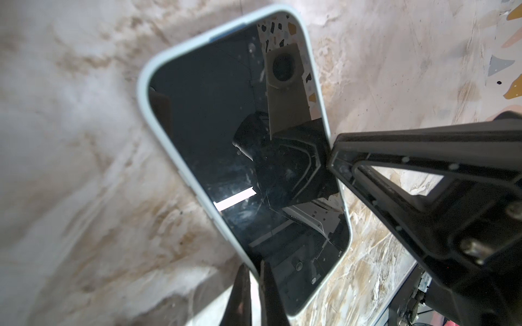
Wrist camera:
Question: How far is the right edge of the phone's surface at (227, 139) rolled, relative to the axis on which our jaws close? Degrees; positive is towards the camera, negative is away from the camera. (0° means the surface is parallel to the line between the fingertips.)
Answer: -24

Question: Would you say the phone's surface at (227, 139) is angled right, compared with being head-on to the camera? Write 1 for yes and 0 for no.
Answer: 1

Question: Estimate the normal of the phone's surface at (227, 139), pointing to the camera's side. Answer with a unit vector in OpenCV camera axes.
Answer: (0.44, 0.13, -0.89)

